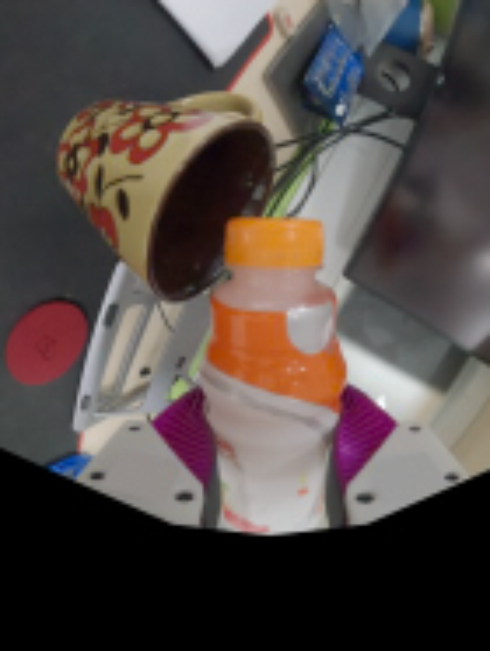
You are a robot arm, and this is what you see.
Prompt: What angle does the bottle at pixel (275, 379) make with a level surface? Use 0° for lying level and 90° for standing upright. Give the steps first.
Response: Ends: upper (273, 218); lower (276, 533)
Axis, lower to upper (right, down, forward): [-0.02, -0.97, -0.23]
Up: [0.80, 0.53, -0.26]
Result: 28°

